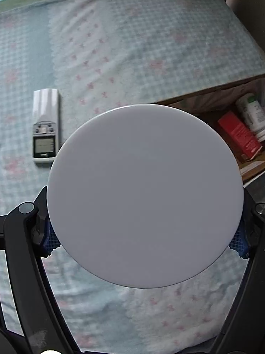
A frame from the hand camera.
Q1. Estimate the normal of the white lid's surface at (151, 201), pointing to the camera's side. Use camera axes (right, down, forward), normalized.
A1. x=-0.03, y=0.06, z=-1.00

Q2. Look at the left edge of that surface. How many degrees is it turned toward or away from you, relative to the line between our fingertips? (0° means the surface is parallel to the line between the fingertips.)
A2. 1 deg toward.

